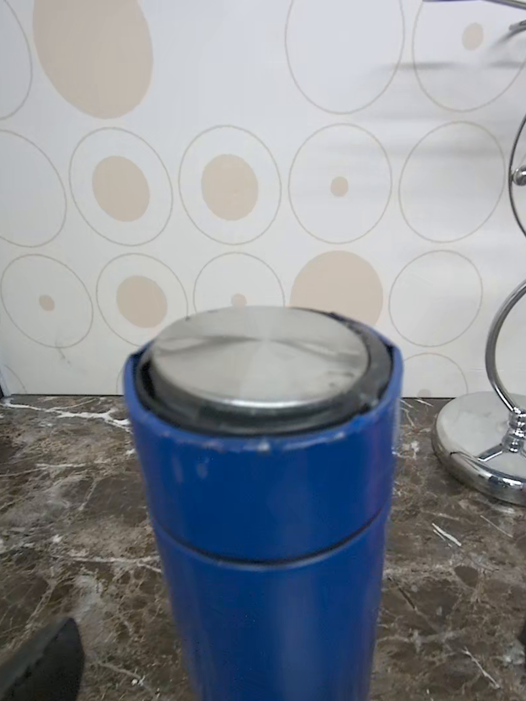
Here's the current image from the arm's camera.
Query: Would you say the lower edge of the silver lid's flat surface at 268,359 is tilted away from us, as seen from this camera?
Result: No.
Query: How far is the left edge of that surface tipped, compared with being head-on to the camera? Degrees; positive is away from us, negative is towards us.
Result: -2
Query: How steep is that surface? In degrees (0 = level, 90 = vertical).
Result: 4°.
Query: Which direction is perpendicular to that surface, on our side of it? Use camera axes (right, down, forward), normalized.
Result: [0.01, -0.89, -0.46]
